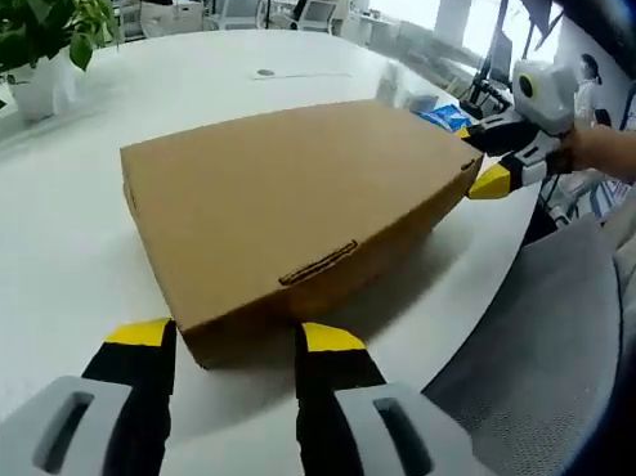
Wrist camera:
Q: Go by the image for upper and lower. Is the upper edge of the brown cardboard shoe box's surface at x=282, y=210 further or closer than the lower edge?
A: further
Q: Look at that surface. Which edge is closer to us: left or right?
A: the left edge
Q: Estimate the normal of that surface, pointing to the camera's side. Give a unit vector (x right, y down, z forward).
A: (0.20, -0.64, -0.74)
